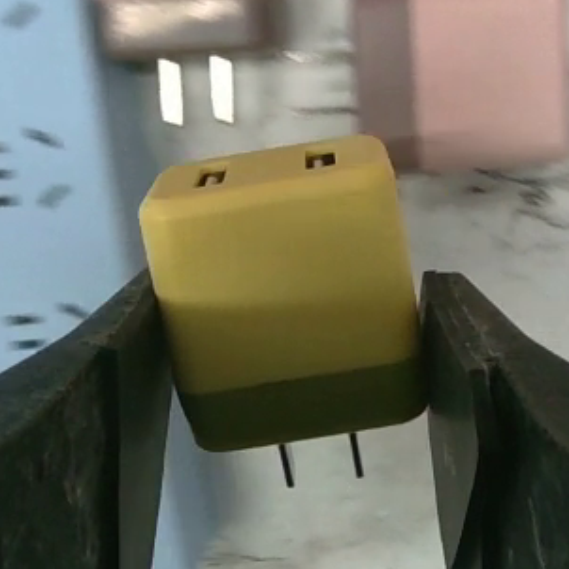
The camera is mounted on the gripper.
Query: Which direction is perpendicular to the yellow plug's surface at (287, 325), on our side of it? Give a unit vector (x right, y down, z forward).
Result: x=-0.02, y=0.44, z=-0.90
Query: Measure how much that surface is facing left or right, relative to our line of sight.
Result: 1 deg left
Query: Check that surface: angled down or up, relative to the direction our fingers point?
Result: up
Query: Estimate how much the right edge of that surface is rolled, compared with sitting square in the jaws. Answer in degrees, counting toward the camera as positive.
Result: -2
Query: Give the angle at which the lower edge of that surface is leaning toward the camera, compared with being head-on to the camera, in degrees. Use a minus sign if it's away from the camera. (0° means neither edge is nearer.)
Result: -29
